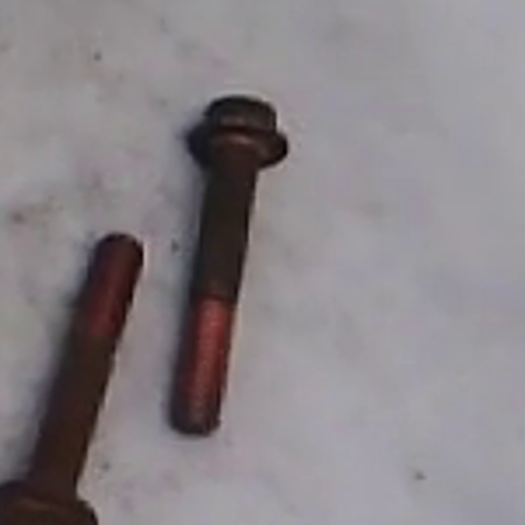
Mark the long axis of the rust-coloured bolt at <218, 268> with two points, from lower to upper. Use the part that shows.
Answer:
<191, 435> and <245, 98>
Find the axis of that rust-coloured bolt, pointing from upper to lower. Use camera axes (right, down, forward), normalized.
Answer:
[-0.12, 0.87, -0.47]
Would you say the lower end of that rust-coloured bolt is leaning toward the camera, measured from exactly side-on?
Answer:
Yes
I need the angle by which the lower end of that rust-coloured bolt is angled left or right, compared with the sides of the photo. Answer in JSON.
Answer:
{"direction": "left", "degrees": 9}
